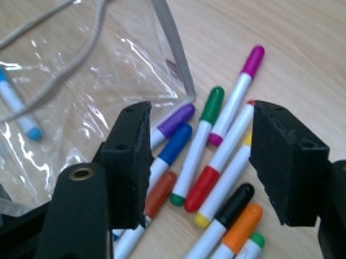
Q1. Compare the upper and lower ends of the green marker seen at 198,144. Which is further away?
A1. the upper end

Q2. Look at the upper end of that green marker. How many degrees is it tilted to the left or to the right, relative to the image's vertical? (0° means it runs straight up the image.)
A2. to the right by 21 degrees

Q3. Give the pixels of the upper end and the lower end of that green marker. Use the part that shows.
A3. 220,87 and 175,205

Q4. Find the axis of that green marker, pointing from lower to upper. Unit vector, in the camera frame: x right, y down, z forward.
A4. (0.37, -0.88, 0.29)

